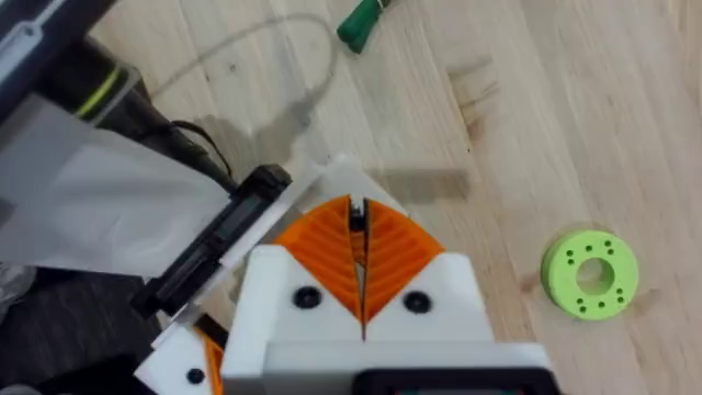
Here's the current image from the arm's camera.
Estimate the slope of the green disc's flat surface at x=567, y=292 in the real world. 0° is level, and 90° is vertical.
1 degree
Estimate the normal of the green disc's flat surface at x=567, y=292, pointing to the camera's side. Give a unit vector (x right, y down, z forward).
x=0.01, y=0.03, z=-1.00
